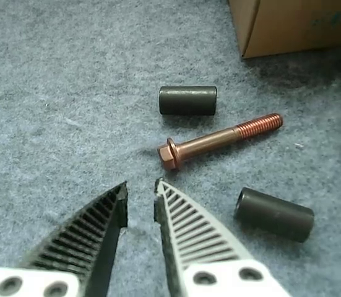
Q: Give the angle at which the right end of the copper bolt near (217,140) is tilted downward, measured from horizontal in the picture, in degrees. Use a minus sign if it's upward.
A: -19
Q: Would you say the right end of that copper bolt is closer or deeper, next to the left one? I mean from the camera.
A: deeper
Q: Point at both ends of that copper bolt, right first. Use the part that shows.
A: (281,118) and (160,159)
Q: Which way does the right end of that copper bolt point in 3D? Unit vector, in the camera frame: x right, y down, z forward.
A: [0.93, -0.32, 0.16]
